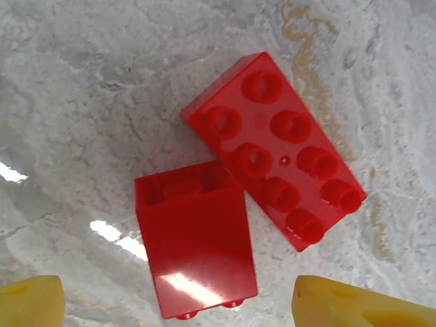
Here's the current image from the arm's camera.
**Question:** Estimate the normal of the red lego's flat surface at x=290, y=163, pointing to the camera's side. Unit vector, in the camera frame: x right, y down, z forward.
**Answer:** [0.25, 0.24, -0.94]

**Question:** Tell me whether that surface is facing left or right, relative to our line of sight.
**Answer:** Right.

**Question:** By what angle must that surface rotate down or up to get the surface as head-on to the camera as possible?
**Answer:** Turn it 16° up.

